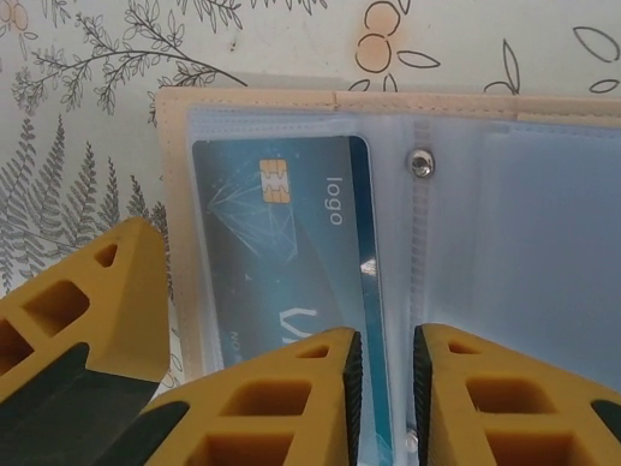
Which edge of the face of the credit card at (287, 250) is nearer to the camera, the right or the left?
The right edge
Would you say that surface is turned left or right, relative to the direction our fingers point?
Left
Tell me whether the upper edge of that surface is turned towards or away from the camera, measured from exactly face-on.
Towards the camera
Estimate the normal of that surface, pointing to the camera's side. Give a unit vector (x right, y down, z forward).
[-0.60, 0.28, -0.75]
